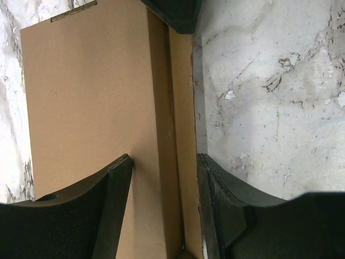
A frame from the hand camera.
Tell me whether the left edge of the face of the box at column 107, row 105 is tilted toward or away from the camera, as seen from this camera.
away
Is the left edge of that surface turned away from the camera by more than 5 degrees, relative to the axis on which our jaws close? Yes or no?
yes
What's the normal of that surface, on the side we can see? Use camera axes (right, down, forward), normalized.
[-0.38, 0.04, -0.92]
